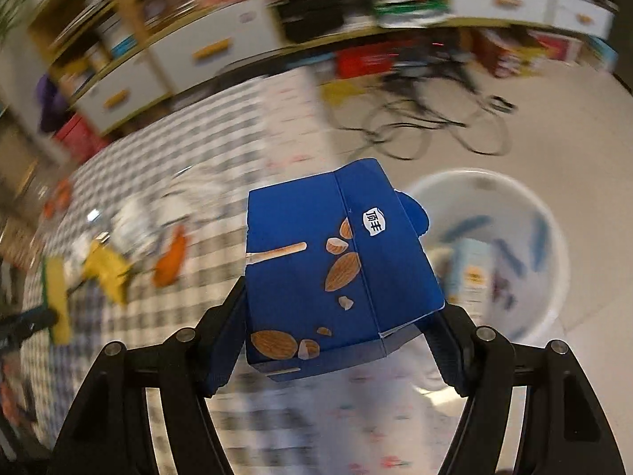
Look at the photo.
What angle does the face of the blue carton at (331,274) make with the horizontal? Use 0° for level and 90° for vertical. 7°
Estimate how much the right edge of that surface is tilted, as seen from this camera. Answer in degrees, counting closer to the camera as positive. 11
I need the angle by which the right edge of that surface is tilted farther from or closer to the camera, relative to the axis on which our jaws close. 10° closer
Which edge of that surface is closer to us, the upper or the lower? lower
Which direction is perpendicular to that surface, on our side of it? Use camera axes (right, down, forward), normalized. x=-0.22, y=-0.53, z=-0.82
